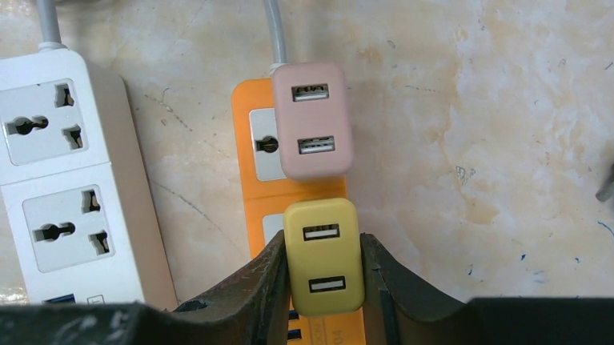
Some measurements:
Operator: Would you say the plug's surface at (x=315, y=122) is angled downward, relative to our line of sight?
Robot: no
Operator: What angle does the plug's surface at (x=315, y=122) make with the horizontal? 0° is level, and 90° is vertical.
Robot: 2°
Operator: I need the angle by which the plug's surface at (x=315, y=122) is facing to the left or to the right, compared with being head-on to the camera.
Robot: to the left by 1°
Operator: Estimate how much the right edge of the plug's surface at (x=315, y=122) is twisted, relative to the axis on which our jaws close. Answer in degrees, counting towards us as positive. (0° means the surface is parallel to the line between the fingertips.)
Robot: -2
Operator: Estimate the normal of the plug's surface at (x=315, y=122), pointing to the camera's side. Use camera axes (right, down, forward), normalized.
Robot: x=-0.04, y=-0.08, z=-1.00
